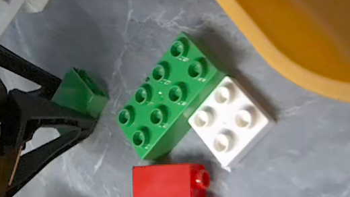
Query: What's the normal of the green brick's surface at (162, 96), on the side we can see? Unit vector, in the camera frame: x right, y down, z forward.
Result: x=-0.51, y=-0.13, z=-0.85
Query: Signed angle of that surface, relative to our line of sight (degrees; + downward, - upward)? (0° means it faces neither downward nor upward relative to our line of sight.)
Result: -9
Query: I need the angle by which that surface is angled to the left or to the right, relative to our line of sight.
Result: 33 degrees left
